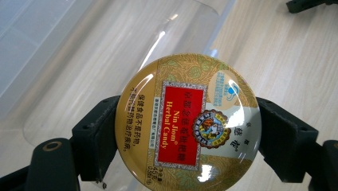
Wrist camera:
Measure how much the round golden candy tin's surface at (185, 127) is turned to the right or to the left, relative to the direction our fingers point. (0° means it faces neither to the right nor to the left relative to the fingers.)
To the left by 2 degrees.
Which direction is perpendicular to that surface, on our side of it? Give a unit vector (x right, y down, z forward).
x=-0.03, y=-0.05, z=-1.00
